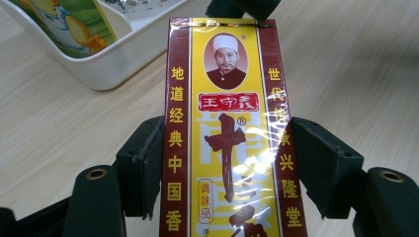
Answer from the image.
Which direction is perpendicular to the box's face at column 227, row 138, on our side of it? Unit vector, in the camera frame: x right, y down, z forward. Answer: [0.07, -0.34, -0.94]
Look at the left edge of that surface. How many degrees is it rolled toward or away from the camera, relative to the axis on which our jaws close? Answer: 4 degrees toward
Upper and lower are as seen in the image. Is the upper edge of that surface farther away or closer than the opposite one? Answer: Farther away
